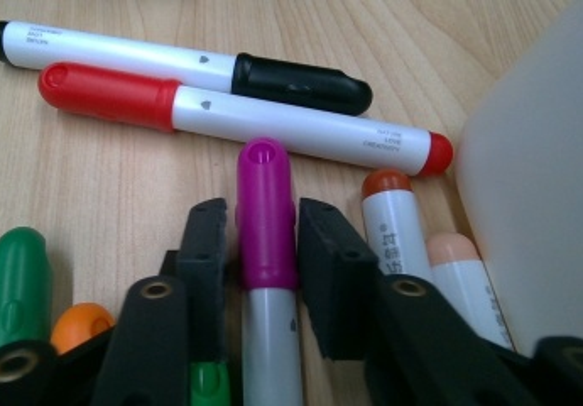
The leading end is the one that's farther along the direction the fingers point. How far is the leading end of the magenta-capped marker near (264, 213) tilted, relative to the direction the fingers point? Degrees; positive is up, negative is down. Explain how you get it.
Ends: upper (260, 138); lower (268, 289)
Axis, lower to upper (right, down, forward): [-0.07, -0.93, 0.35]
Fingers: [-0.16, -0.31, 0.94]
Result: 51
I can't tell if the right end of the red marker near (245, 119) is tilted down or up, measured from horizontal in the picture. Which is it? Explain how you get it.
Ends: right (451, 160); left (39, 79)
Result: down
